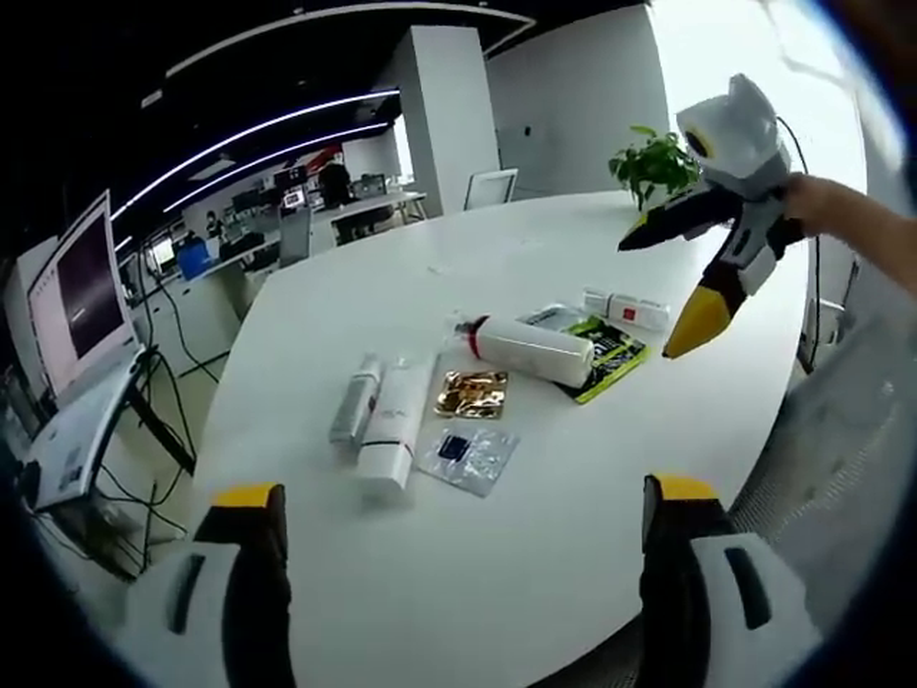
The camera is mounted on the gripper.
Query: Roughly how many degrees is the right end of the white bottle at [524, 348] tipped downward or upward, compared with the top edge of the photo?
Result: 16° down
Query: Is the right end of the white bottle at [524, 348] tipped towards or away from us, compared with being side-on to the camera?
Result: towards
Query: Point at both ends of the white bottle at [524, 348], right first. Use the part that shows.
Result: [592, 368] and [456, 329]
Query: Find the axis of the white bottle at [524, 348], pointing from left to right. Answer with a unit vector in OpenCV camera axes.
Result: x=0.80, y=0.25, z=-0.55
